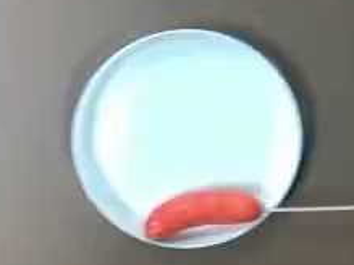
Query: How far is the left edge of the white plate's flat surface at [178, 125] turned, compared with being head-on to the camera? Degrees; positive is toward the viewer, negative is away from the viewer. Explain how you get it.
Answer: Normal (right, down, forward): x=0.02, y=0.25, z=-0.97
Result: 2
